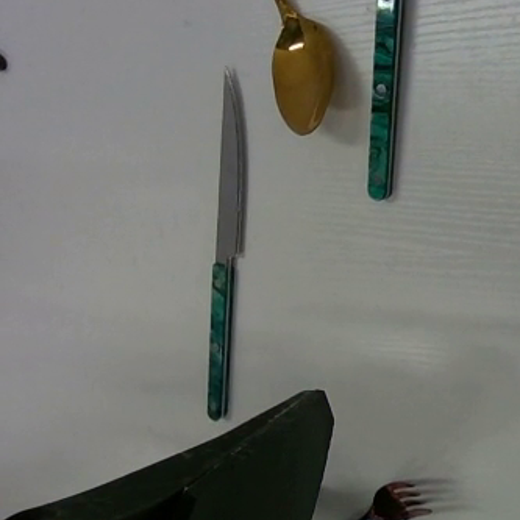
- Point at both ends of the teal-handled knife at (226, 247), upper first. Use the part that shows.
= (239, 70) and (215, 419)
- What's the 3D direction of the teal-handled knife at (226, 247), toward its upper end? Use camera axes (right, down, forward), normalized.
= [0.09, -0.96, -0.27]
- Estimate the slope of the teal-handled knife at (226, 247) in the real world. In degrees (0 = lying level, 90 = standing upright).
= 2 degrees
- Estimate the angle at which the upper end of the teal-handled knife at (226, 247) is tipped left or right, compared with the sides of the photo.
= Right by 4 degrees
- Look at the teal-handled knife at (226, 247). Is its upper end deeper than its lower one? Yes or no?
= No
